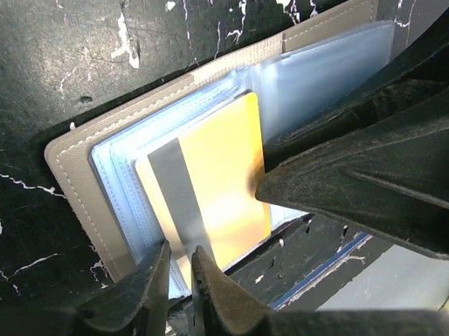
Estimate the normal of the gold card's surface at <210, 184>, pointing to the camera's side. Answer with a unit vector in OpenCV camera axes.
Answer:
[0.57, 0.37, -0.74]
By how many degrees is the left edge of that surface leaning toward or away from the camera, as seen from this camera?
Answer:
Toward the camera by 36°.
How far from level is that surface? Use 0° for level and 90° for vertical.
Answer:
5°.
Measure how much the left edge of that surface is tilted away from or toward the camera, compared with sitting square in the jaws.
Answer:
Toward the camera by 29°.
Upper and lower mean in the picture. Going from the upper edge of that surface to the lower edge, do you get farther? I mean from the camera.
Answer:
Yes.
